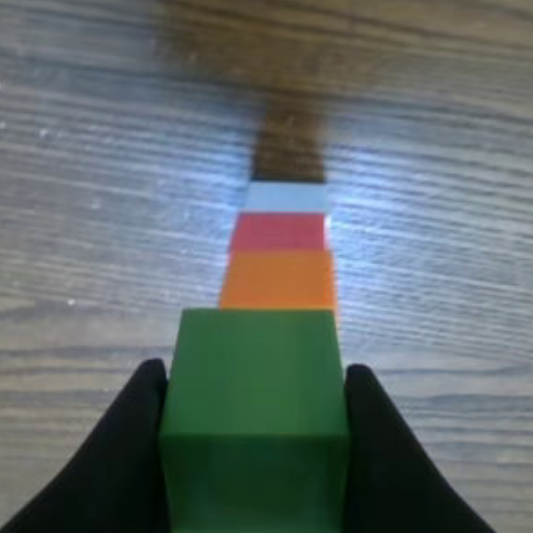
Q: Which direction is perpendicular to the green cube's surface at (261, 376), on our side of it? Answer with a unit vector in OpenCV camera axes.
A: (-0.01, -0.75, -0.66)
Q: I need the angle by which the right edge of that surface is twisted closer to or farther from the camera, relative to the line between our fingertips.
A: 2° closer
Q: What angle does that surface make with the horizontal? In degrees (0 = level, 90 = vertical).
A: 77°
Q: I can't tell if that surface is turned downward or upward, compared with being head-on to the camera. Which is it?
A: up
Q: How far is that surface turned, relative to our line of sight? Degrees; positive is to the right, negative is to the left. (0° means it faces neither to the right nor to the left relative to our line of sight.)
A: -1
